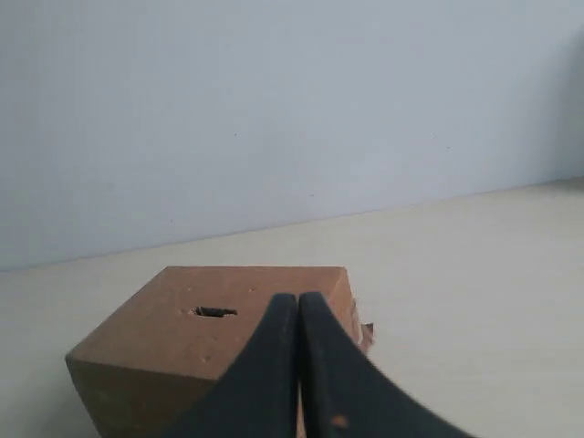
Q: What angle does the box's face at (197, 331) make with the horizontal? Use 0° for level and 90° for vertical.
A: 1°
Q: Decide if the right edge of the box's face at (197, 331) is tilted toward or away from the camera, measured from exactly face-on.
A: Toward
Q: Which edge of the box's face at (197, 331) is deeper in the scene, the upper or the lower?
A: Upper
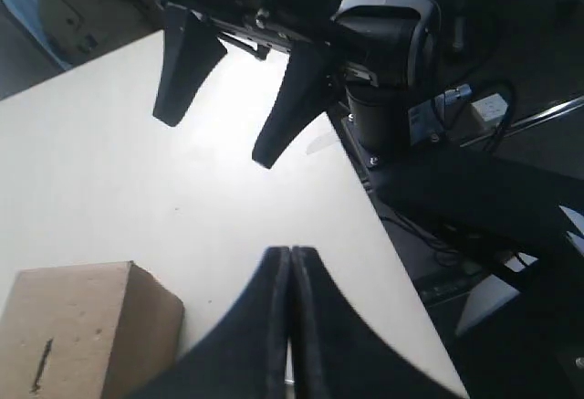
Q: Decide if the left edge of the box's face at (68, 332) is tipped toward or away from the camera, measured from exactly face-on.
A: Away
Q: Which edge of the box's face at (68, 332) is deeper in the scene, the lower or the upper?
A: Upper
